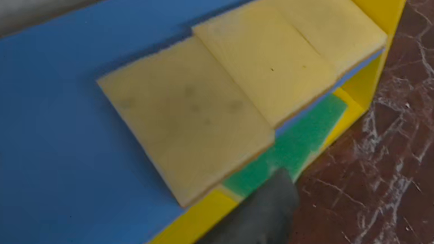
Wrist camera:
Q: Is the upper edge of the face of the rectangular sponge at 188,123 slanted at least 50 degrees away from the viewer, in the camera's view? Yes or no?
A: no
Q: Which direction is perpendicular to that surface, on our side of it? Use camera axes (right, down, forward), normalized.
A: (-0.08, -0.49, -0.87)
